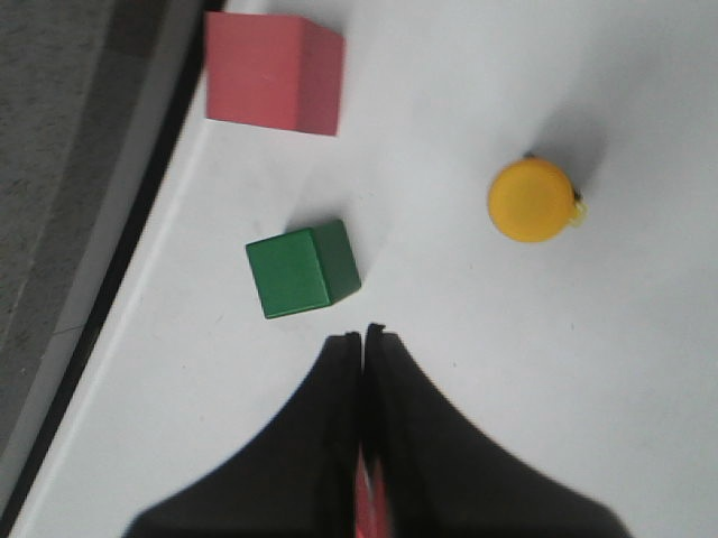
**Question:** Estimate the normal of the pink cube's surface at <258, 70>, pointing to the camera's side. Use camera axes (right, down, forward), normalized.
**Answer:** x=-0.38, y=0.22, z=-0.90

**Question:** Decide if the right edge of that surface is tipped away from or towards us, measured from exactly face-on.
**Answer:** towards

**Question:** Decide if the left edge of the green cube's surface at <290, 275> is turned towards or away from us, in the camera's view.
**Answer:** away

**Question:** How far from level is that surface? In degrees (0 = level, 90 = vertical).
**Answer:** 0°

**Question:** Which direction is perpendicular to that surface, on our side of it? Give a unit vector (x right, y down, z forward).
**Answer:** x=-0.37, y=0.19, z=-0.91

